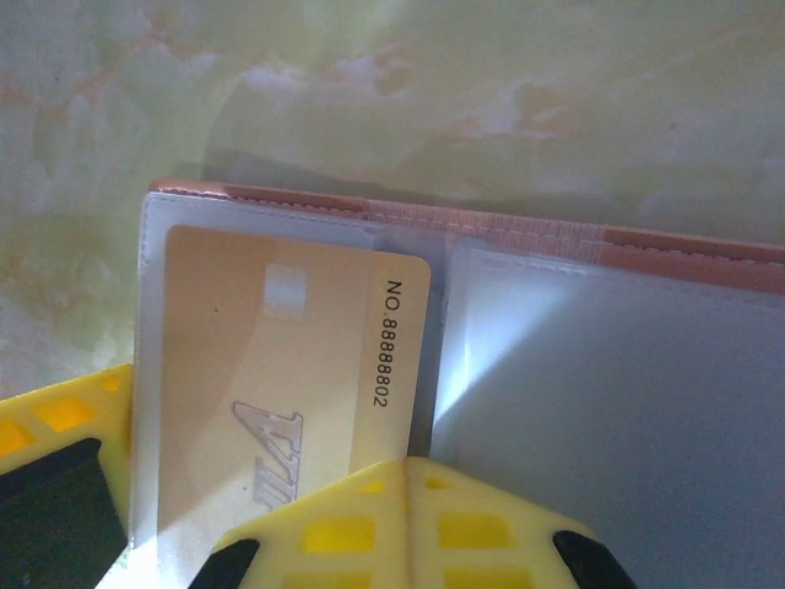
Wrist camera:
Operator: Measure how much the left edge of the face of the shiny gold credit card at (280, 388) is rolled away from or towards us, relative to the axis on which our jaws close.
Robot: Away by 17 degrees
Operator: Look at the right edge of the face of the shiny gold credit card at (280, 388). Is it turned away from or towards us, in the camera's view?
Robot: Towards
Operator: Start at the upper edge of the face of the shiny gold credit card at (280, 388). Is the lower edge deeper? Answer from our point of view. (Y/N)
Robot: Y
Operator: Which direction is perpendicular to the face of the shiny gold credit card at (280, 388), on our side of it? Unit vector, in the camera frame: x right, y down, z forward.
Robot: (-0.32, 0.12, -0.94)
